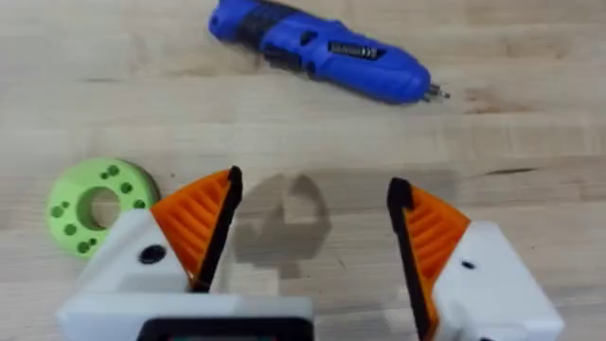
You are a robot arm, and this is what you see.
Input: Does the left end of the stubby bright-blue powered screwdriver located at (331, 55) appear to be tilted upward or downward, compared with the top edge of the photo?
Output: up
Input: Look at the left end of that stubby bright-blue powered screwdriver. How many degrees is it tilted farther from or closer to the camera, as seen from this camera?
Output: farther by 4 degrees
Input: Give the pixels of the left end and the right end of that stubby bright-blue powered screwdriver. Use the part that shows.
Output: (211, 12) and (449, 96)
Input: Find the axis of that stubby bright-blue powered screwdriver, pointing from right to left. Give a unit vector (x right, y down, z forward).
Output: x=-0.94, y=-0.34, z=0.03
